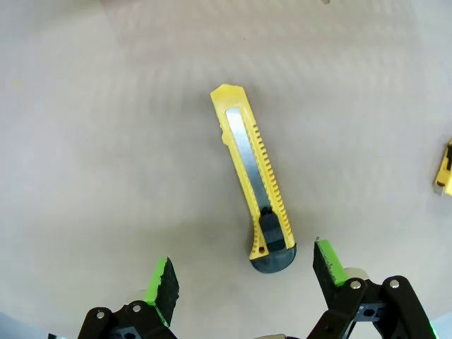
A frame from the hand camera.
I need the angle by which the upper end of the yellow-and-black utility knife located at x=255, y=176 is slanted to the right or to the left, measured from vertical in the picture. left by 18 degrees
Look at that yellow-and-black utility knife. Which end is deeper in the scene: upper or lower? lower
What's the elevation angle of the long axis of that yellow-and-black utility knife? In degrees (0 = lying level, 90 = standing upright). 2 degrees
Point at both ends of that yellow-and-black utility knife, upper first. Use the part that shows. x=224, y=84 and x=283, y=269
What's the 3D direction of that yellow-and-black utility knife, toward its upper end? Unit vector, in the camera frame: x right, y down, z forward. x=-0.32, y=-0.93, z=-0.17
